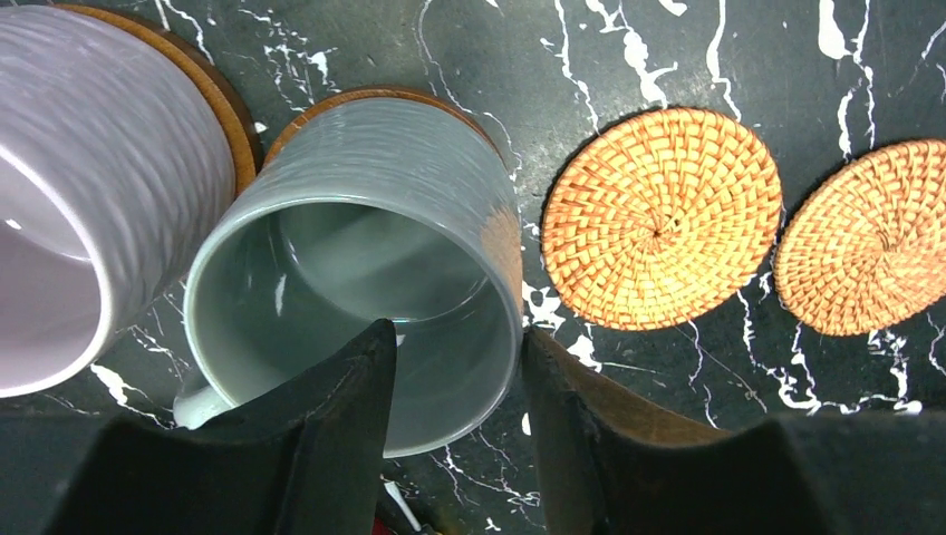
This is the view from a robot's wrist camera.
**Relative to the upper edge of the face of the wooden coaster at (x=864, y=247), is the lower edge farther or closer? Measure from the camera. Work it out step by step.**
Normal (right, down, forward): x=0.03, y=0.47, z=-0.88
Result: Farther.

